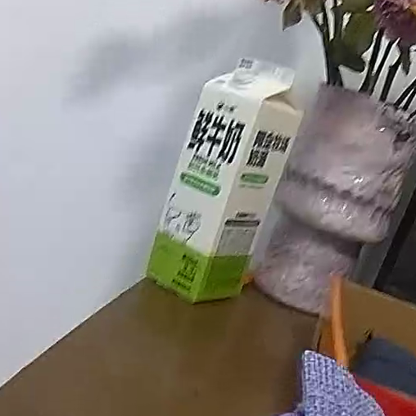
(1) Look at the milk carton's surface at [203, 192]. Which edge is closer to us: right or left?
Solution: the right edge
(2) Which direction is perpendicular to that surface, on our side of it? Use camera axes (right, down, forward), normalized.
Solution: x=-0.62, y=-0.03, z=-0.78
